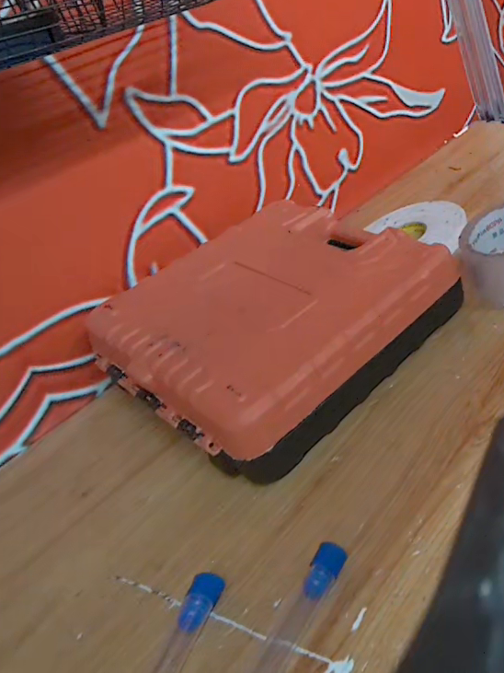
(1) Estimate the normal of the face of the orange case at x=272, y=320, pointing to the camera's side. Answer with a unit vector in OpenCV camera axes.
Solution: [-0.38, -0.78, -0.49]
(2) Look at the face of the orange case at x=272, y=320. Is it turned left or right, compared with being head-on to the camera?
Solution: Left
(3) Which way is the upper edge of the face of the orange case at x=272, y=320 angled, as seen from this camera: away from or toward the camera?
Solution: Away
